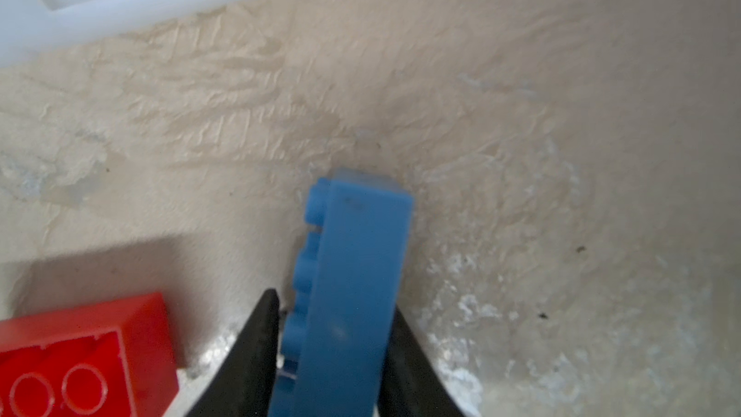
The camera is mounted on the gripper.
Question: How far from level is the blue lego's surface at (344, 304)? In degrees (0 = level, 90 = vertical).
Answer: 2 degrees

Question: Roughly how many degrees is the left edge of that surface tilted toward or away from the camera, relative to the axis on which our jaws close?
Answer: away by 2 degrees

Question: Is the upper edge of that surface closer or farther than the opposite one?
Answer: closer

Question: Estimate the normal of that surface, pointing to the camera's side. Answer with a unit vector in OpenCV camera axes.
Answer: (0.11, 0.22, -0.97)

